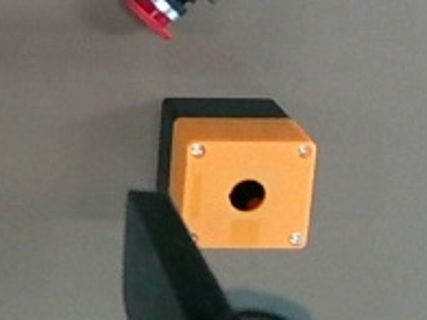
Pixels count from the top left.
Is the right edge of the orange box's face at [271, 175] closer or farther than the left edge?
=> Farther.
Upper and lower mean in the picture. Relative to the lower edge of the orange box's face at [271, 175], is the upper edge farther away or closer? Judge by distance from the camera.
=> Closer.
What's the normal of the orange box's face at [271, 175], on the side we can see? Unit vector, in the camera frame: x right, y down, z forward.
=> [0.28, 0.46, -0.84]
